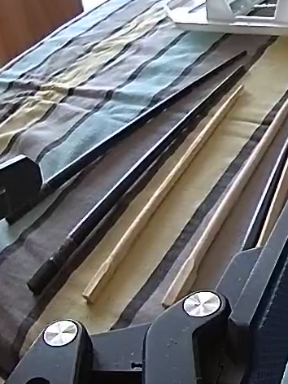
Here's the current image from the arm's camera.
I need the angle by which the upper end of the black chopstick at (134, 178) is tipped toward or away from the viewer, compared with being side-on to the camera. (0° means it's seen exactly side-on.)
32° away
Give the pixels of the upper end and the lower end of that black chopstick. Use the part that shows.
(243, 67) and (34, 294)
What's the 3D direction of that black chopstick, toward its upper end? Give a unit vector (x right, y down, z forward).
[0.60, -0.64, 0.48]
